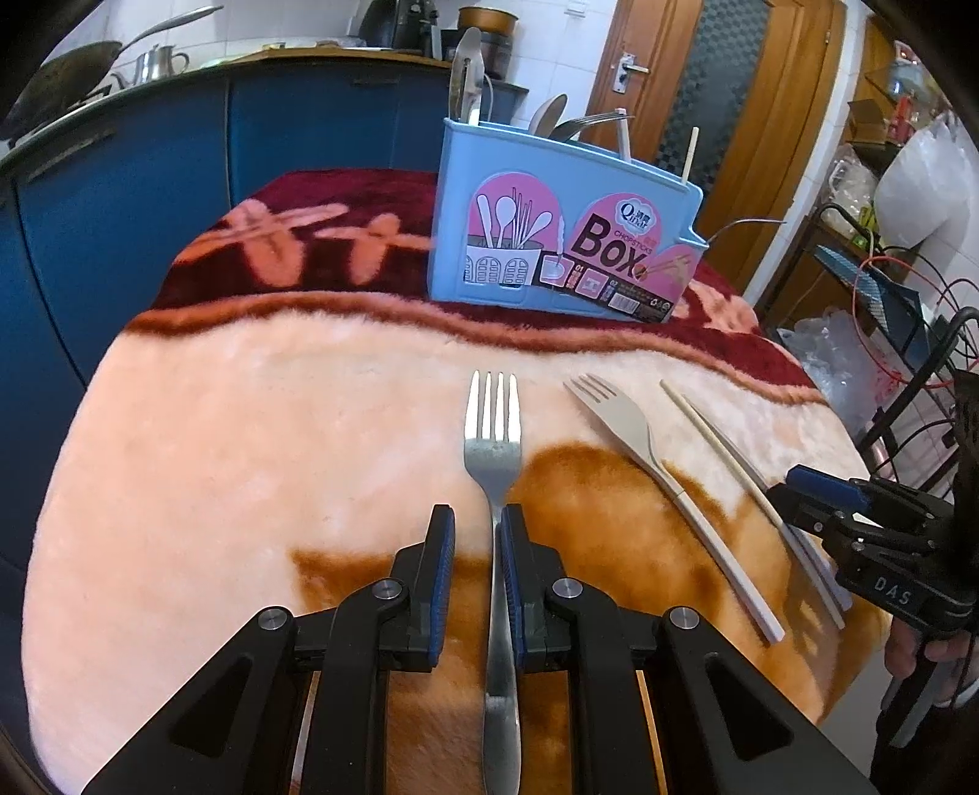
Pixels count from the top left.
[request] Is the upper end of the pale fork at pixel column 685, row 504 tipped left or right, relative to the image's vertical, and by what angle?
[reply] 36 degrees left
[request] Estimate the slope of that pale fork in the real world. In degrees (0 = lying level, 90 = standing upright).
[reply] 0 degrees
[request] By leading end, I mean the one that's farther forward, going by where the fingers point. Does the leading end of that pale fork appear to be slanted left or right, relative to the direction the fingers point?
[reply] left
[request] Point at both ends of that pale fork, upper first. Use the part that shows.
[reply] column 577, row 371 and column 776, row 643
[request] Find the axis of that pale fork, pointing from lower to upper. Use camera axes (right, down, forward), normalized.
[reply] x=-0.50, y=-0.70, z=0.51
